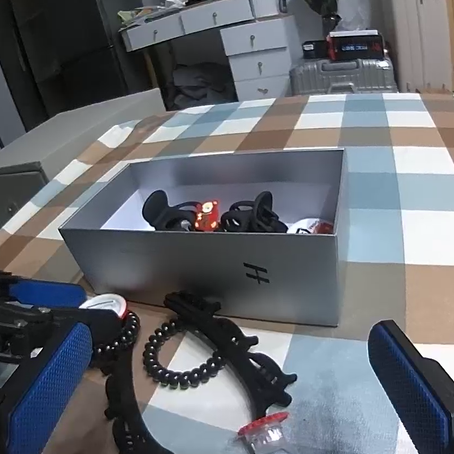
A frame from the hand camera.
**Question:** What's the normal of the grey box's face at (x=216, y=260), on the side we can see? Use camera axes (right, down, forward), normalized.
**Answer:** [-0.34, 0.58, -0.74]

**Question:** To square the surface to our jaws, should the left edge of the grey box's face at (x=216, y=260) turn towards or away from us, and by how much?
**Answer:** Turn it 19 degrees towards us

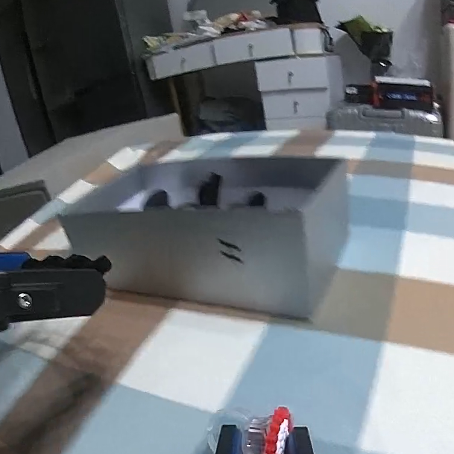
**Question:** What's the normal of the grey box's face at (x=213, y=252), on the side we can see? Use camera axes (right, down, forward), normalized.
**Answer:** [-0.43, 0.44, -0.79]

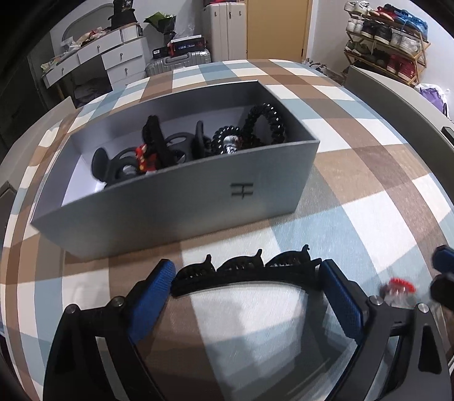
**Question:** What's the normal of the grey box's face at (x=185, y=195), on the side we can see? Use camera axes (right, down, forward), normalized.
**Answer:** [0.26, 0.76, -0.59]

